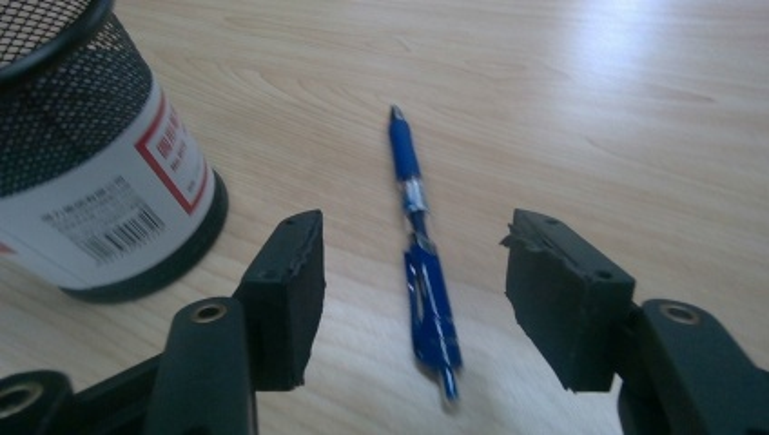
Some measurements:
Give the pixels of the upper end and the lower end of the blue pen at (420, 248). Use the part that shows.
(395, 105) and (447, 401)
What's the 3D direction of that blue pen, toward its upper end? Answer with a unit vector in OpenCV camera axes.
x=-0.10, y=-0.81, z=0.58
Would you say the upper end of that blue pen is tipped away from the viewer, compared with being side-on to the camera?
yes
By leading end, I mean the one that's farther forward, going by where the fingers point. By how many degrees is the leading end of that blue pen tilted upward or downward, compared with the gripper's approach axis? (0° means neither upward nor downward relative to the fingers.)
36° upward
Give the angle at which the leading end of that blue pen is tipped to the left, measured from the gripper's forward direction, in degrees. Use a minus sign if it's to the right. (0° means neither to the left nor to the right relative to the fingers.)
7
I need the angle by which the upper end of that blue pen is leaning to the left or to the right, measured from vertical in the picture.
10° to the left
